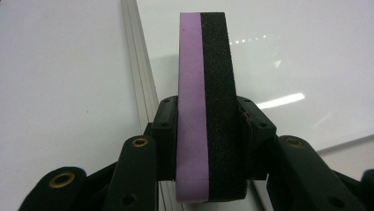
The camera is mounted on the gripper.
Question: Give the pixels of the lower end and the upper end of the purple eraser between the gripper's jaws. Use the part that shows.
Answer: (193, 202) and (191, 13)

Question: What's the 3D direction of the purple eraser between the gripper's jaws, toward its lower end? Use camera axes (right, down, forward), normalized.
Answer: [0.00, 0.92, -0.39]

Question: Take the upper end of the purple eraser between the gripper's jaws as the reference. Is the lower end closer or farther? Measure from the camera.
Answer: Closer.

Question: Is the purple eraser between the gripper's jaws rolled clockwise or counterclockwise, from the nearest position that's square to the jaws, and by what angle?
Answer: 0°.

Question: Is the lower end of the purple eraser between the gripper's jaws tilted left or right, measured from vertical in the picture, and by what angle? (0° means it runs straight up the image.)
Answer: Right by 1°.

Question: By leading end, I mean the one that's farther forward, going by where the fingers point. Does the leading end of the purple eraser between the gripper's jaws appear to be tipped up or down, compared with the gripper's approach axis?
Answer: Up.

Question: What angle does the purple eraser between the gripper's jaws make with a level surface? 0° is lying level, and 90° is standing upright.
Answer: 4°.

